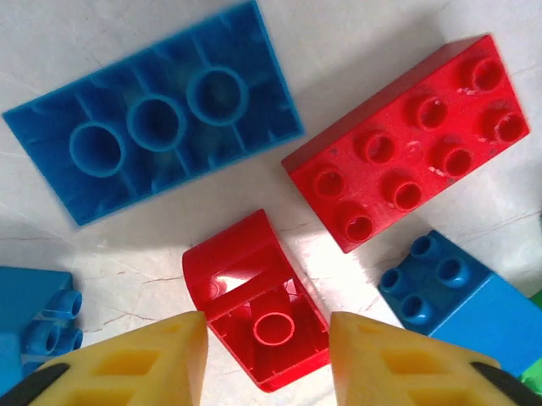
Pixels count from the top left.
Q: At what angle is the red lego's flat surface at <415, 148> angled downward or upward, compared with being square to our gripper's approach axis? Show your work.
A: Normal (right, down, forward): (0.06, 0.30, -0.95)
Fingers: (-0.02, -0.44, 0.90)
Result: Up by 8 degrees.
